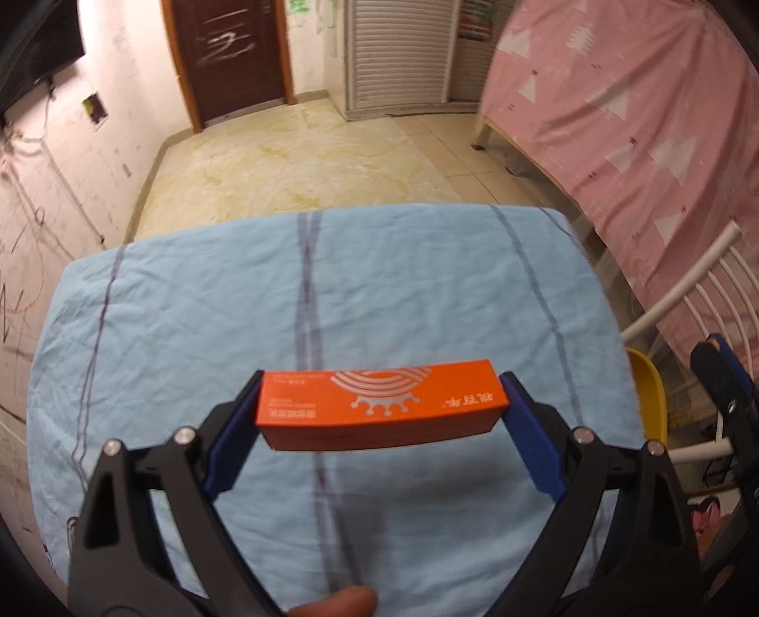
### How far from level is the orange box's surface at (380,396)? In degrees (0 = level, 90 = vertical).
19 degrees

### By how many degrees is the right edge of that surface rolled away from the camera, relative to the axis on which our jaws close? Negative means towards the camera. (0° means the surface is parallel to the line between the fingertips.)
3

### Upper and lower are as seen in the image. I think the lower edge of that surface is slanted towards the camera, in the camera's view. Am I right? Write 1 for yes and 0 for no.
1

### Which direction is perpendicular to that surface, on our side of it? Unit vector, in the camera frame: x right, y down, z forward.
(0.06, -0.73, -0.68)

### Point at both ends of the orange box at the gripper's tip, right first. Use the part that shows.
(506,393) and (255,411)

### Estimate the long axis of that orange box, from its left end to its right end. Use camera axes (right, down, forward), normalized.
(0.99, -0.03, 0.12)

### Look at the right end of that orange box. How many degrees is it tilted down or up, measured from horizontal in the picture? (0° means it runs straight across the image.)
Up by 4 degrees

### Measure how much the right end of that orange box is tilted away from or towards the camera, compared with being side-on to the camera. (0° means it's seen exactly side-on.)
Away by 7 degrees

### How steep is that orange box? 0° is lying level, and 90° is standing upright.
3 degrees

